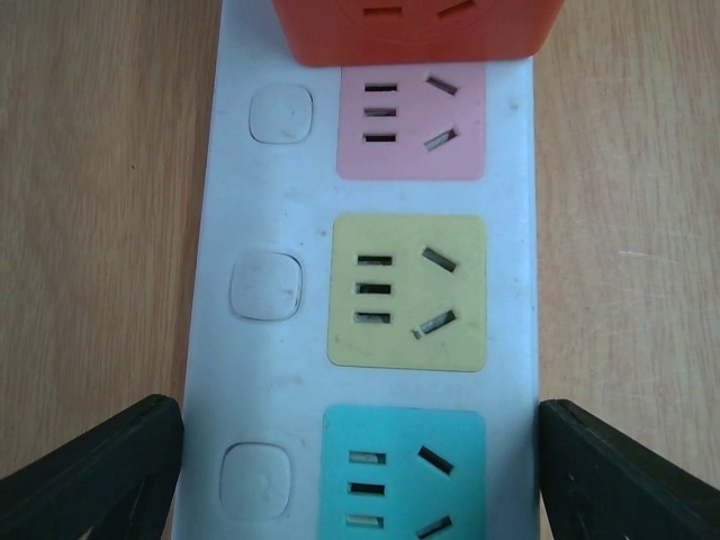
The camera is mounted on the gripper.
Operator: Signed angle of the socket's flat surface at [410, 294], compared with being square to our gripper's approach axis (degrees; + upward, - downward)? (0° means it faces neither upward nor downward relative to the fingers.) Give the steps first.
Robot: Normal (right, down, forward): (-0.08, -0.16, -0.98)
Fingers: (0.01, -0.44, 0.90)
Result: 36
